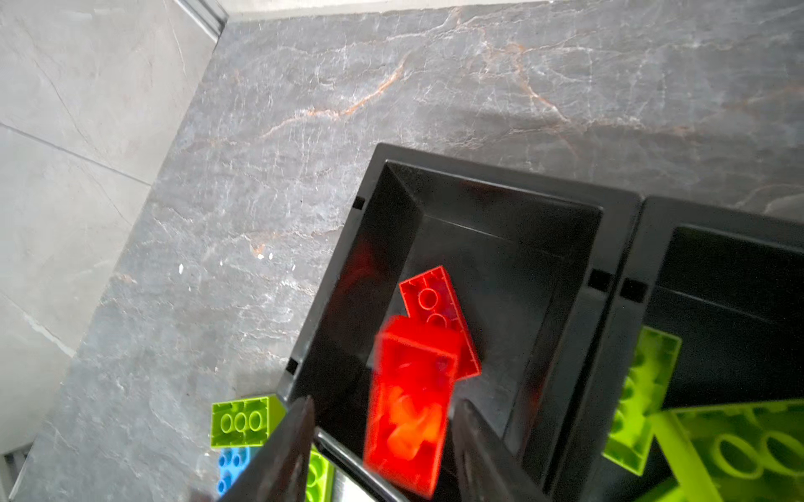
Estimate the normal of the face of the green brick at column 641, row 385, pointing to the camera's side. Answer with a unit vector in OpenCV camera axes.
x=-0.38, y=-0.21, z=-0.90
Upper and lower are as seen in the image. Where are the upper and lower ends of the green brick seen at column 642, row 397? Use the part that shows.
column 663, row 331 and column 621, row 467
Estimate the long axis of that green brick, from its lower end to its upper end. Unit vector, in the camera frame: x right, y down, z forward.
x=0.37, y=-0.92, z=0.08
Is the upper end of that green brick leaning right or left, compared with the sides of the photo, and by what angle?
Right by 17 degrees
